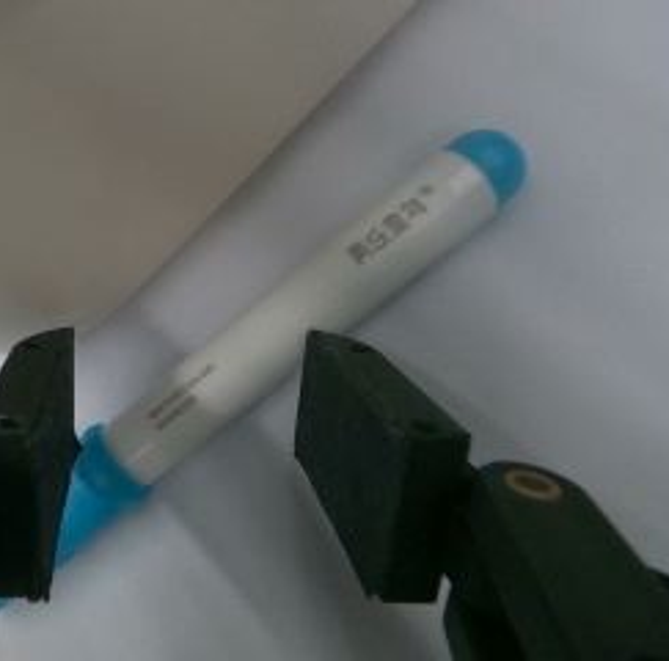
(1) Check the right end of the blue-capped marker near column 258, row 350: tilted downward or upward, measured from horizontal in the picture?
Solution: up
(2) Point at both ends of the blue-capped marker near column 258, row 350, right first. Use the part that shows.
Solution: column 511, row 139 and column 36, row 535
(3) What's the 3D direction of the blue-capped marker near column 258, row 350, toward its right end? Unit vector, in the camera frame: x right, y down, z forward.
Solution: (0.75, -0.65, 0.14)
